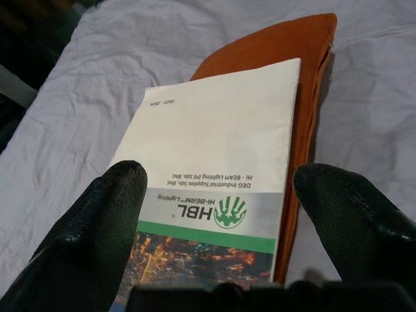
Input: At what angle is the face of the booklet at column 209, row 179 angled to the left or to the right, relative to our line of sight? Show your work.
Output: Normal (right, down, forward): (-0.46, -0.52, -0.72)
Result: 31° left
